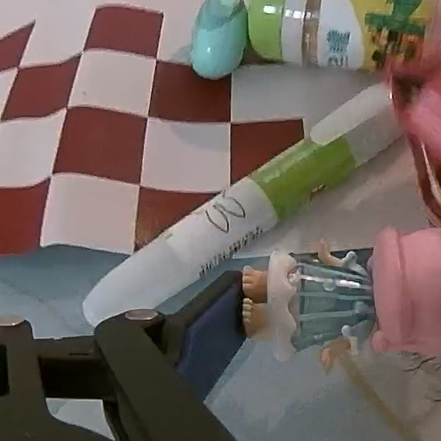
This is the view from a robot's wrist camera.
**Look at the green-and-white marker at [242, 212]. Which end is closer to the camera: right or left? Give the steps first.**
Ends: left [89, 321]; right [398, 102]
Axis, right to left (right, down, forward): (-0.80, 0.56, -0.22)
Result: The left end

